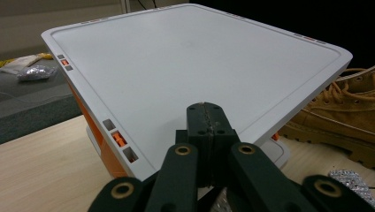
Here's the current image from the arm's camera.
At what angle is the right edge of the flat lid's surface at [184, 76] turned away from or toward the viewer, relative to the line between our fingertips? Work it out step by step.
Normal (right, down, forward): (0.01, -0.75, -0.66)
Line between the fingertips: (1.00, 0.00, 0.00)
Result: 1 degree away

